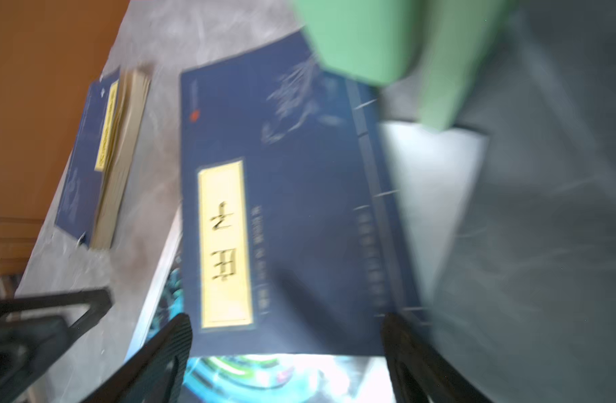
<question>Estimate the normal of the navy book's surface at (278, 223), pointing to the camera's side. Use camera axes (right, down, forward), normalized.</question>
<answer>(-0.23, -0.18, -0.96)</answer>
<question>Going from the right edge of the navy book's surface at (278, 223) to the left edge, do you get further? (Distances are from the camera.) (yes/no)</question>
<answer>yes</answer>
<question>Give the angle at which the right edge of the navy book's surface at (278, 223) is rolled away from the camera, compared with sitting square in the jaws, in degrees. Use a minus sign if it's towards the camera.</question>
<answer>-20</answer>
